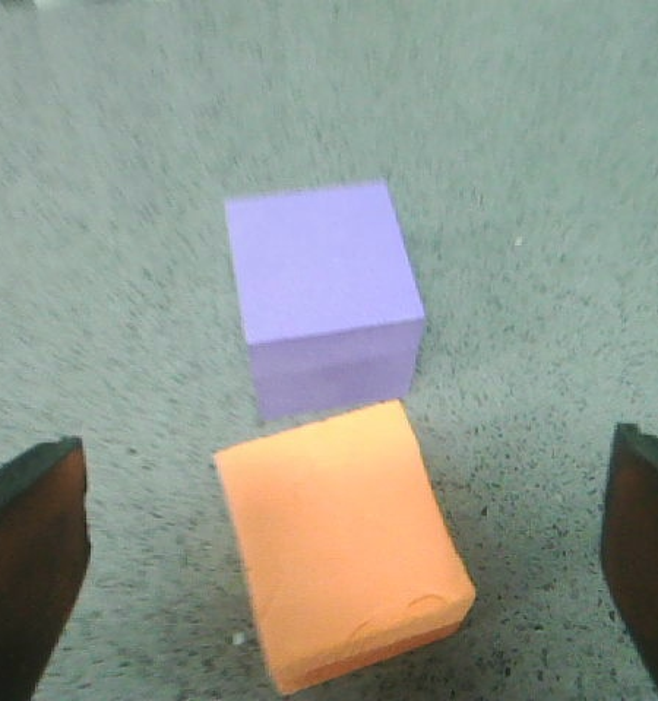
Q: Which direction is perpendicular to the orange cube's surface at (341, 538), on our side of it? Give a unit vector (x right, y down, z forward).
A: [-0.01, -0.49, -0.87]
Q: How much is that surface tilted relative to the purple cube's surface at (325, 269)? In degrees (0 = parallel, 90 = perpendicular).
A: 1°
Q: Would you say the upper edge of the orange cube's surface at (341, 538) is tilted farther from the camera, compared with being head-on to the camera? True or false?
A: True
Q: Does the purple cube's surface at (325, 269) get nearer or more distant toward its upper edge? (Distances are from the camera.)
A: More distant
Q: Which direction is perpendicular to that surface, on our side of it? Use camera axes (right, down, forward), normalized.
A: [-0.01, -0.47, -0.88]
